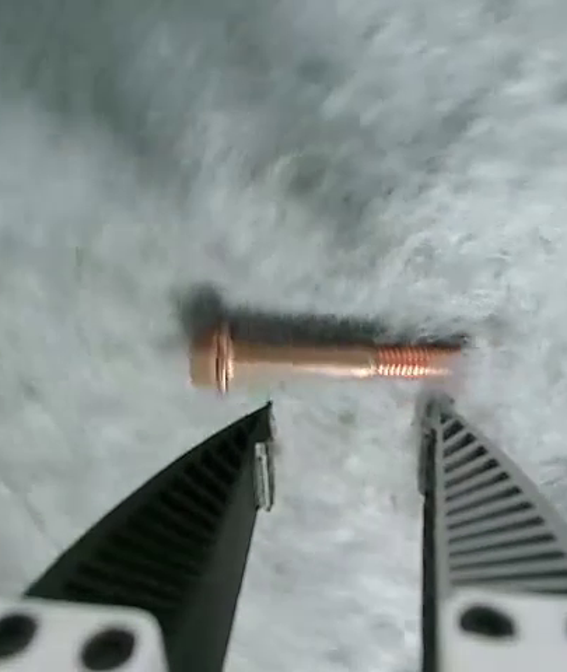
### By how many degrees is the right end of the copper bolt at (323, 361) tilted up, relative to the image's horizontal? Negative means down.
-1

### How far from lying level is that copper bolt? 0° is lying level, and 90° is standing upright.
1 deg

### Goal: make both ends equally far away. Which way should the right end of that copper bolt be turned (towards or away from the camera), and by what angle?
0 deg

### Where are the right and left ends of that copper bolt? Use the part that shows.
(459, 364) and (190, 359)

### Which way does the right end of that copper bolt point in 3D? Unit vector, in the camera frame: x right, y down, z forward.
x=1.00, y=0.02, z=-0.06

